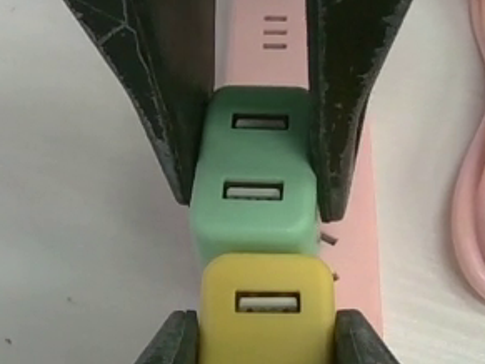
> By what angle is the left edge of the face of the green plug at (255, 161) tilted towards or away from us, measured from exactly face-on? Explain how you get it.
Normal (right, down, forward): x=-0.04, y=-0.51, z=-0.86
Result: away by 2 deg
